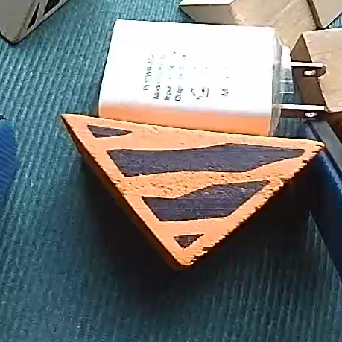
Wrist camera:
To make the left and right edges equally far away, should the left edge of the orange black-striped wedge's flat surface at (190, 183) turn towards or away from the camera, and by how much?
Turn it away from the camera by 8°.

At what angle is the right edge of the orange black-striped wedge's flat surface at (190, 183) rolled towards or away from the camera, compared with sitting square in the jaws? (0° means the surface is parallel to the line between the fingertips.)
Away by 2°.

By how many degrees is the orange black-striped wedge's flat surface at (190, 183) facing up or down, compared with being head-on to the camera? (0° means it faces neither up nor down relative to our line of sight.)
Up by 42°.

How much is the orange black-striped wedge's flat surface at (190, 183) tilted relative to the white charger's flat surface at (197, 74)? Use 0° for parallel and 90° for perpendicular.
28°.

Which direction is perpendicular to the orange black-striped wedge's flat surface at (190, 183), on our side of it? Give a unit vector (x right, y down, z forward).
[0.07, -0.68, -0.73]

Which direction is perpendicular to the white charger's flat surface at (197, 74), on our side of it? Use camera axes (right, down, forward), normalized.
[0.03, -0.27, -0.96]

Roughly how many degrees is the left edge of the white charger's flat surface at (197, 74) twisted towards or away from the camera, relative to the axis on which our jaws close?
Away by 1°.

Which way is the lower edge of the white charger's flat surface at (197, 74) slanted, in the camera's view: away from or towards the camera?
Towards.

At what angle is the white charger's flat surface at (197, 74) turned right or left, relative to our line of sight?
Right by 5°.

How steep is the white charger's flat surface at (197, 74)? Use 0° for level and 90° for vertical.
2°.

